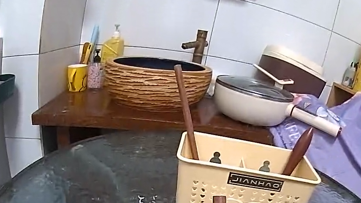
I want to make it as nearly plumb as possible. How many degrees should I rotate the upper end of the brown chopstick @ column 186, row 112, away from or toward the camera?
Turn it toward the camera by 20 degrees
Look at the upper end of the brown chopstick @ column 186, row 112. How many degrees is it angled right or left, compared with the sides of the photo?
Left by 11 degrees
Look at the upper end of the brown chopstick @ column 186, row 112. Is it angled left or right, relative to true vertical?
Left
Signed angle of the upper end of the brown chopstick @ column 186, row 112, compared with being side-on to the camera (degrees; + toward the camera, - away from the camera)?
-3
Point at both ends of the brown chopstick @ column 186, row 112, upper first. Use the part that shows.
column 177, row 65 and column 195, row 159
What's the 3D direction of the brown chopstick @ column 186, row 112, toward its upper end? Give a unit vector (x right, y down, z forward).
(-0.19, -0.98, 0.09)
